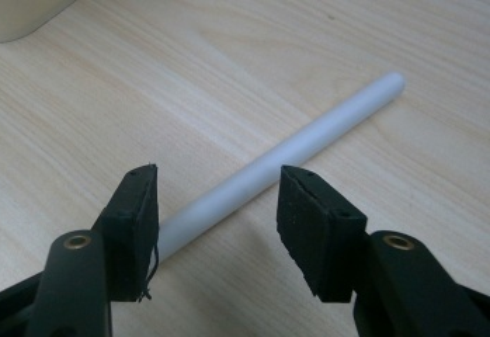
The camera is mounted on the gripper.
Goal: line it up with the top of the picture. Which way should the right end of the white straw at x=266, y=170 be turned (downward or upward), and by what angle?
turn it 35 degrees down

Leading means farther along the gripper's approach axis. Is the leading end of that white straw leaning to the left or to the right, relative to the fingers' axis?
right

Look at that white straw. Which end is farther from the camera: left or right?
right

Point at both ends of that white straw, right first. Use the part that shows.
x=402, y=76 and x=152, y=248

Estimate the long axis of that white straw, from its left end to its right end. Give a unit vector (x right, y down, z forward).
x=0.76, y=-0.52, z=0.39

